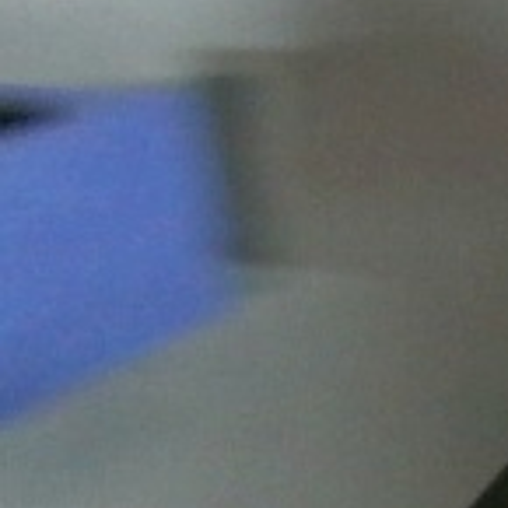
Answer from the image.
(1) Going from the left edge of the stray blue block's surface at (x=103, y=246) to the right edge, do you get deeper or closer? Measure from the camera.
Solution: Deeper.
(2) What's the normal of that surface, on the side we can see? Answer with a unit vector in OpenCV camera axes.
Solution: (0.77, -0.08, -0.63)
